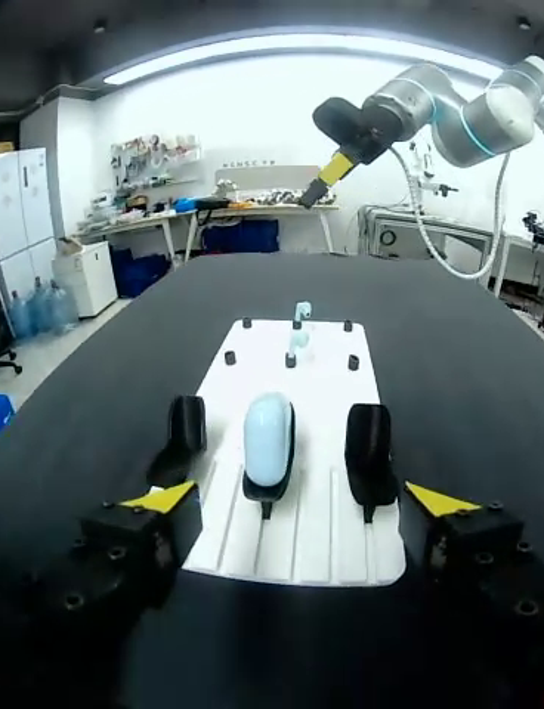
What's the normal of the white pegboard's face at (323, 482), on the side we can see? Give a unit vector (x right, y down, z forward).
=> (-0.04, -0.85, -0.52)
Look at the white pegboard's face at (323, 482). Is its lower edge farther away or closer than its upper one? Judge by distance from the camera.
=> closer
